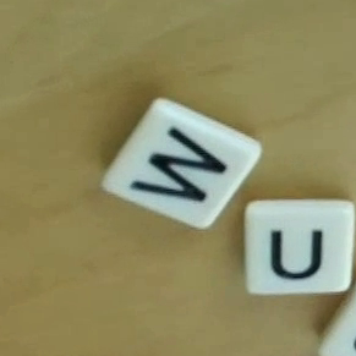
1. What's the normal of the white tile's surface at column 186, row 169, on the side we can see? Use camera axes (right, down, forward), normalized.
(-0.14, 0.53, -0.84)
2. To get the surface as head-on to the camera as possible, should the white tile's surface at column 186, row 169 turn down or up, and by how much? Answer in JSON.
{"turn": "up", "degrees": 32}
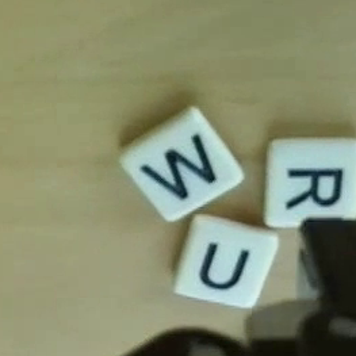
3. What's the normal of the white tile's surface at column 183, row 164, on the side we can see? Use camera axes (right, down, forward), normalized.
(0.05, 0.50, -0.86)
